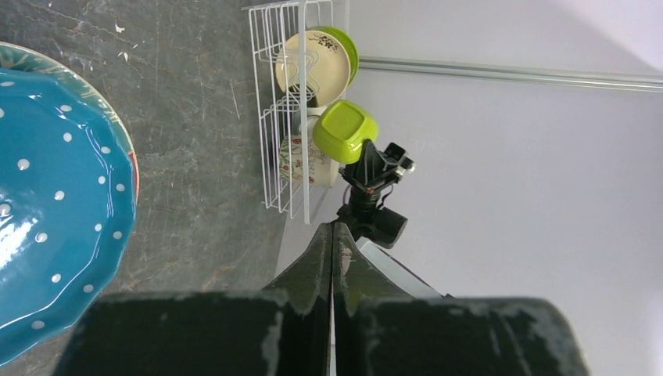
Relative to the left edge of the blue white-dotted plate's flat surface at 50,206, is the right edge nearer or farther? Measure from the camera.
farther
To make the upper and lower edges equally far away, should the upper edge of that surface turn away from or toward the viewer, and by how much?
turn it 10° away from the viewer
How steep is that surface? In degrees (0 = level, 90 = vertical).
2°
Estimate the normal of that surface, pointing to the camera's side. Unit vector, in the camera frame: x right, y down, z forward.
x=0.96, y=0.12, z=-0.24
